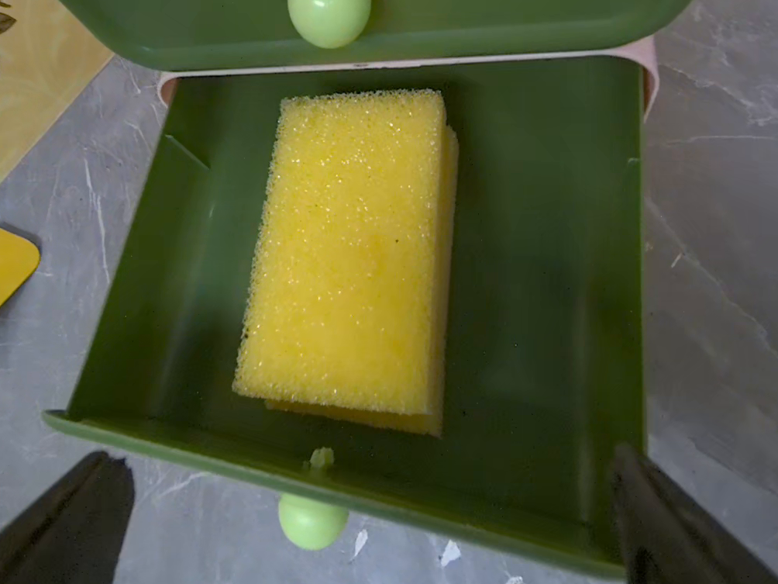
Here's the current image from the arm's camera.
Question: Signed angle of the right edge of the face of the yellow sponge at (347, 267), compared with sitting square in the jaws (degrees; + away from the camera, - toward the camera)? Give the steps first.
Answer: Normal (right, down, forward): (-0.18, -0.21, -0.96)
Line between the fingertips: (1.00, 0.00, 0.06)
Result: -14

